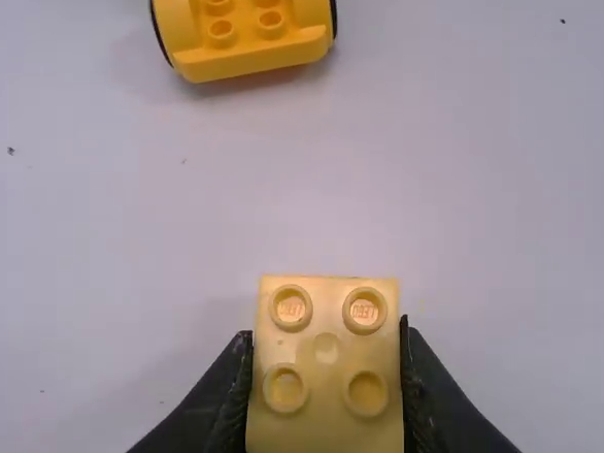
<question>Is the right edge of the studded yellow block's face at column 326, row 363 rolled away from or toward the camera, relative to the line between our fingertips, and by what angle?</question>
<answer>4° toward the camera</answer>
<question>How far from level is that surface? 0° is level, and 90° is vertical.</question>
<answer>5°</answer>
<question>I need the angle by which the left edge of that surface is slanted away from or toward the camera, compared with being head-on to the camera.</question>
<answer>3° away from the camera</answer>
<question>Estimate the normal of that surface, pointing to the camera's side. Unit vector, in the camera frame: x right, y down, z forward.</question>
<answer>x=-0.10, y=-0.31, z=-0.94</answer>
